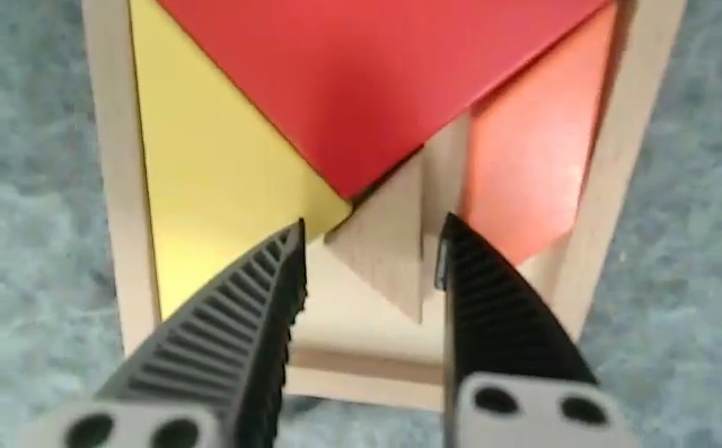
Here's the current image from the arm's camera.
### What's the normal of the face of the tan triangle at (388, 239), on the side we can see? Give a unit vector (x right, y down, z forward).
x=-0.30, y=0.38, z=-0.87

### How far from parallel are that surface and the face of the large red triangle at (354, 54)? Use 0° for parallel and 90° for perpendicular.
16°

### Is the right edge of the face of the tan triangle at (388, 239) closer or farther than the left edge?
closer

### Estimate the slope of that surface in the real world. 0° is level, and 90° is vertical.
16°

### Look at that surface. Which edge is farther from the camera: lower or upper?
lower

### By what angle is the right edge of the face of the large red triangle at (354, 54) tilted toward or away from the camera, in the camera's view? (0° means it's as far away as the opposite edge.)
toward by 4°

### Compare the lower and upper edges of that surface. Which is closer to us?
upper

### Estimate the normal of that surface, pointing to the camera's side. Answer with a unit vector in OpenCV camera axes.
x=-0.05, y=0.51, z=-0.86

